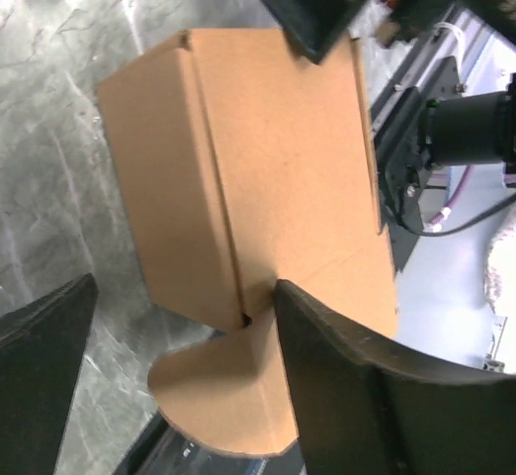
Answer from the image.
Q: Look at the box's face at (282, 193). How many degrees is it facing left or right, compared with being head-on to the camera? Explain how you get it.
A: Normal (right, down, forward): (0.72, 0.04, -0.70)
Result: 49° right.
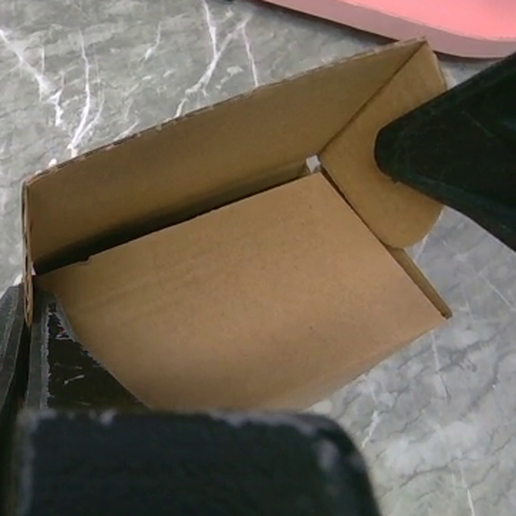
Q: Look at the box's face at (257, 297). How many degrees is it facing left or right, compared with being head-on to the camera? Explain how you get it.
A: Normal (right, down, forward): (0.32, -0.39, -0.86)
Result: 20° right.
